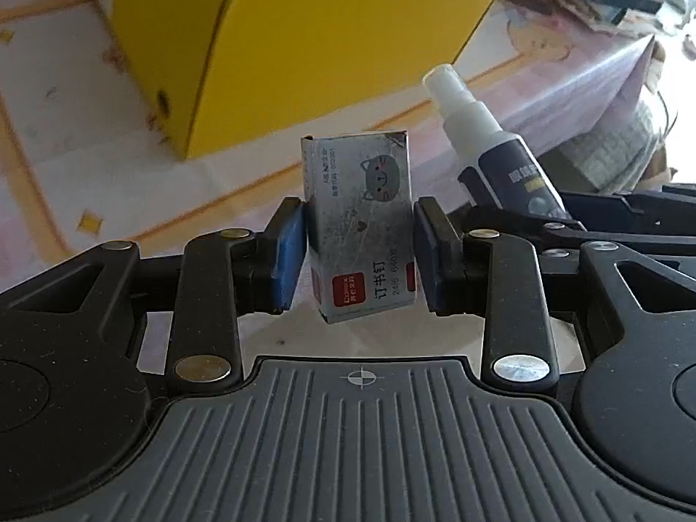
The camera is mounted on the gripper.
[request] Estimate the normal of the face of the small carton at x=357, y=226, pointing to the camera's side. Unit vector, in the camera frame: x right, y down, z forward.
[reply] (0.25, 0.18, -0.95)
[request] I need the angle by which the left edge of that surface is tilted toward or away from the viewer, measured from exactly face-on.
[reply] 16° toward the viewer
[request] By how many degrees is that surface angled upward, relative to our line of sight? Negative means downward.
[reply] -7
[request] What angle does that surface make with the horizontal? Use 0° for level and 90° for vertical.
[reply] 40°
